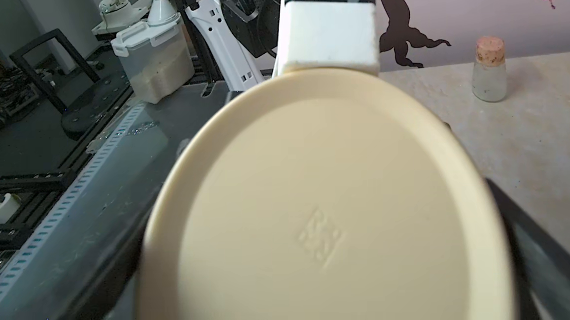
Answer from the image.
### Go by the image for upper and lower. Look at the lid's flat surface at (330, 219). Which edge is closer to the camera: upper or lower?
lower

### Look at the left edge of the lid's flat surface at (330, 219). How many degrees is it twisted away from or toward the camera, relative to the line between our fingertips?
away by 4°

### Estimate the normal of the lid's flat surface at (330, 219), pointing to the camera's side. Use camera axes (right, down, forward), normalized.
(-0.17, -0.29, -0.94)

